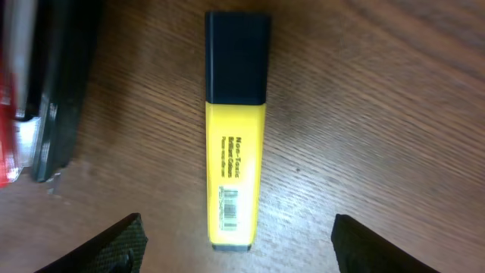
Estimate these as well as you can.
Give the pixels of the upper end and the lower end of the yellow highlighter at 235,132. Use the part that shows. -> 238,12 and 233,251
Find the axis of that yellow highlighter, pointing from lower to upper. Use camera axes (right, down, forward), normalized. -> x=0.03, y=-0.92, z=-0.40
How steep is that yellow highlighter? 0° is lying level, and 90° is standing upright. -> 2°
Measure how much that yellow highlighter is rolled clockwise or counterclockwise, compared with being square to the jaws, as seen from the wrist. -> 1° CW
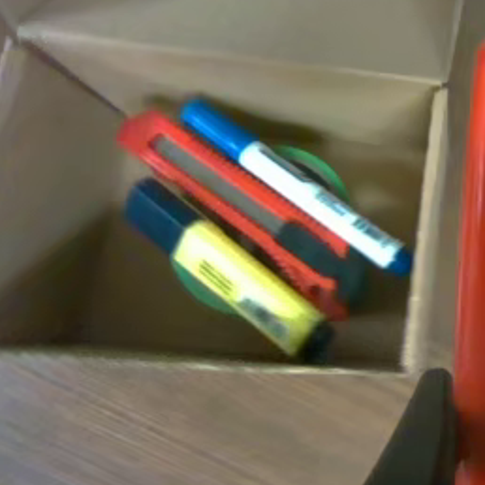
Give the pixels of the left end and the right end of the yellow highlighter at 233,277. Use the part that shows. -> 130,190 and 327,356
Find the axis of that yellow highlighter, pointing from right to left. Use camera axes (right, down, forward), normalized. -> x=-0.69, y=-0.64, z=0.34
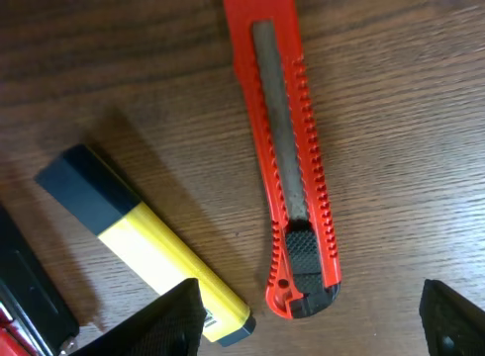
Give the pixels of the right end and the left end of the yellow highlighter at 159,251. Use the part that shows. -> 252,332 and 53,159
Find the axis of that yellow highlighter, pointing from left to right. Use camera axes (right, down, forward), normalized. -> x=0.67, y=0.73, z=0.16
